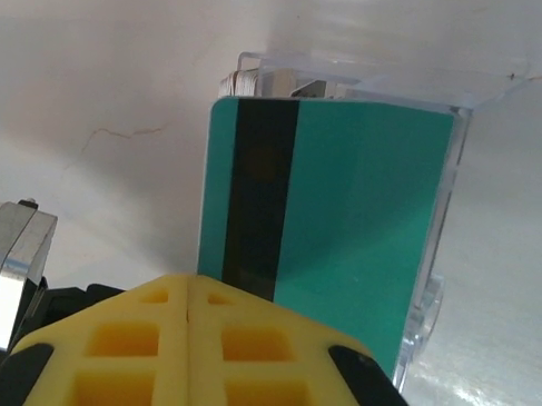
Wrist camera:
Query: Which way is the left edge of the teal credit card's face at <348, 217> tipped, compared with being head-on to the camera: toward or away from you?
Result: Toward me.
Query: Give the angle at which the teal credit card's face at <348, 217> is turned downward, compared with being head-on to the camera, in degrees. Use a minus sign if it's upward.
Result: 20
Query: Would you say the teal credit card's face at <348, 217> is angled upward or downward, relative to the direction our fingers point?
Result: Upward.
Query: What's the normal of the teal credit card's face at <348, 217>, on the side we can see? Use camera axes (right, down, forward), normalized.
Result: x=0.19, y=0.30, z=-0.94
